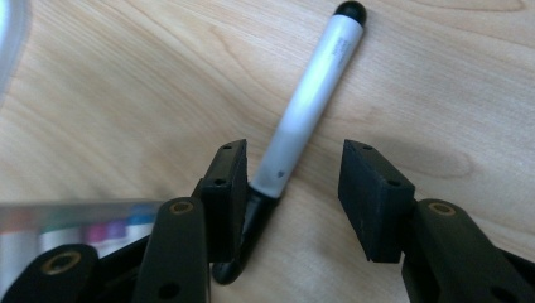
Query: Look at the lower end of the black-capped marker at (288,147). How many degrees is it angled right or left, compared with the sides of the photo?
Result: left by 25°
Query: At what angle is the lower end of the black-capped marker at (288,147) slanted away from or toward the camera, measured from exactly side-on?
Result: away from the camera by 2°
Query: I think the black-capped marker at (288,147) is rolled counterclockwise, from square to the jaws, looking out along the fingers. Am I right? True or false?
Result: false
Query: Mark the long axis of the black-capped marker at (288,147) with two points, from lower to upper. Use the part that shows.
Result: (224,285) and (355,1)
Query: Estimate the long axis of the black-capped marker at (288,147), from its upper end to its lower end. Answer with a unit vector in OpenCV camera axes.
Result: x=-0.41, y=0.91, z=0.07
